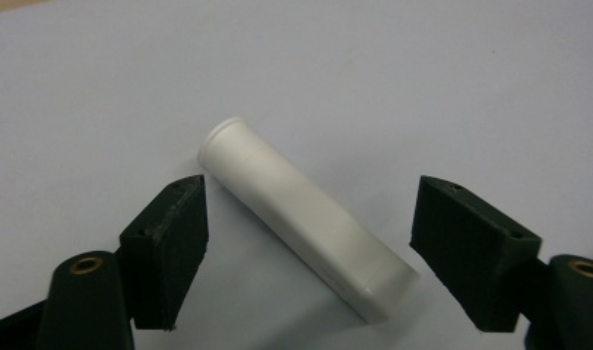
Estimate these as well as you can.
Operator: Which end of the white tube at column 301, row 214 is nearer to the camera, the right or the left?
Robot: the right end
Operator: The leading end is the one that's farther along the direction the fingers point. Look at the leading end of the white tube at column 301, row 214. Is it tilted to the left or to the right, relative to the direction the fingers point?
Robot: to the left
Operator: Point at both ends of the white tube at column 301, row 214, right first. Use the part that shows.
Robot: column 398, row 305 and column 212, row 131
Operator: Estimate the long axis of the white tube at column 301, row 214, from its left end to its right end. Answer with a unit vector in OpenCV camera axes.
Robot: (0.72, 0.64, -0.28)
